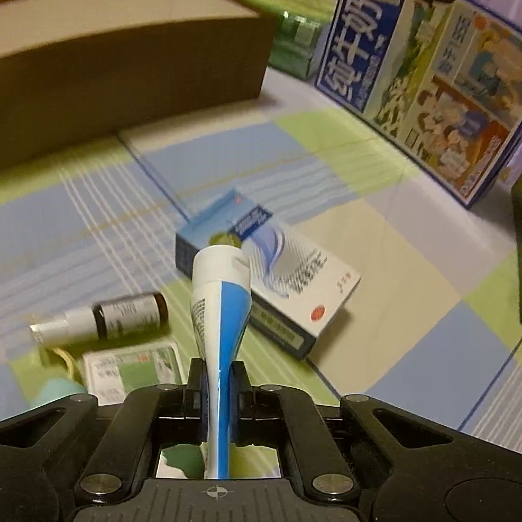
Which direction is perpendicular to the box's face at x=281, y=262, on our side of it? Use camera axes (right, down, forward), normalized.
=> x=0.19, y=-0.59, z=-0.79
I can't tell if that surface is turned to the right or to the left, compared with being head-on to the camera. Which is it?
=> right
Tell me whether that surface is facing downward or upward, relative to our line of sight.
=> up
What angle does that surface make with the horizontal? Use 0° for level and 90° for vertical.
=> 3°
